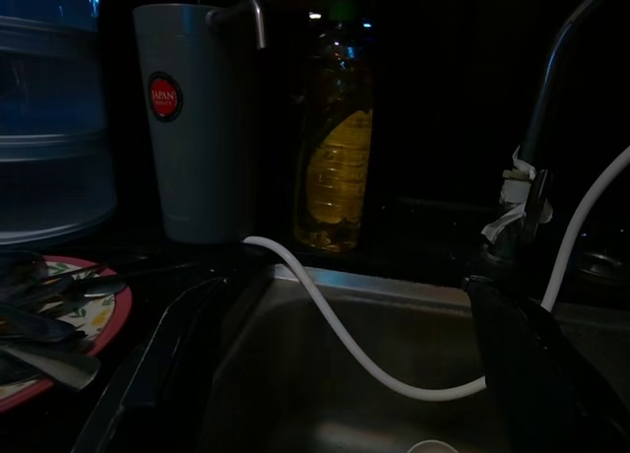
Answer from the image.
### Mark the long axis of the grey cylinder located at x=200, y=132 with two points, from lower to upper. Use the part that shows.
x=211, y=244 and x=188, y=4

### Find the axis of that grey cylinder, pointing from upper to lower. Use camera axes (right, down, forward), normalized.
(-0.01, 0.93, 0.36)

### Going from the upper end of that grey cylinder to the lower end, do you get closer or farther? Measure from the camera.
farther

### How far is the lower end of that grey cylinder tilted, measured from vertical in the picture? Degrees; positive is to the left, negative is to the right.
-5

